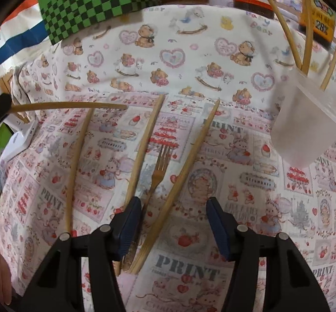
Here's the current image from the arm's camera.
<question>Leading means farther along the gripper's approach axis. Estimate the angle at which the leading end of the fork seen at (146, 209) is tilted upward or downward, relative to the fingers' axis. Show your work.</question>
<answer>Ends: upper (168, 146); lower (125, 271)
Axis, lower to upper (right, down, forward): (0.28, -0.80, 0.53)
Fingers: (0.04, -0.22, 0.98)
Result: 44 degrees up</answer>
